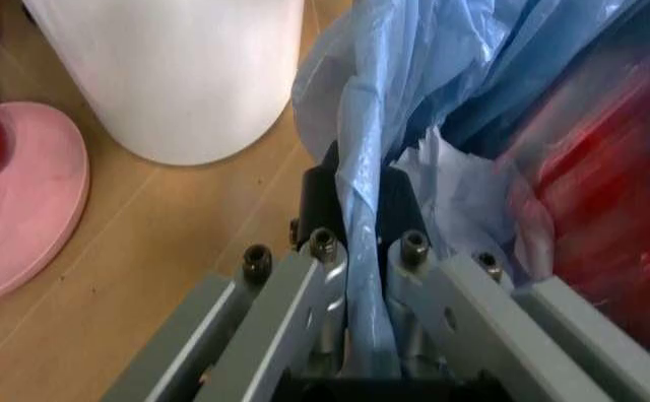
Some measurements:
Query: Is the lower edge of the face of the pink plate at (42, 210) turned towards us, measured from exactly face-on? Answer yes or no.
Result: Yes
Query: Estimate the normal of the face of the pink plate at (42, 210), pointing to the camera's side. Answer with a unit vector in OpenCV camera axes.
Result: (0.00, -0.40, -0.92)
